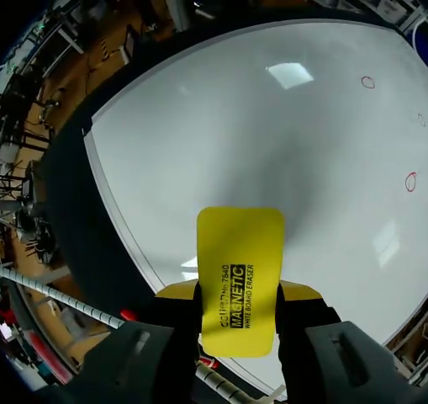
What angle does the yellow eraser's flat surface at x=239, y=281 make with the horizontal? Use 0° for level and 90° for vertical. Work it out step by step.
Normal (right, down, forward): (-0.13, -0.07, -0.99)
Up: (-0.14, -0.01, -0.99)
Result: 4°
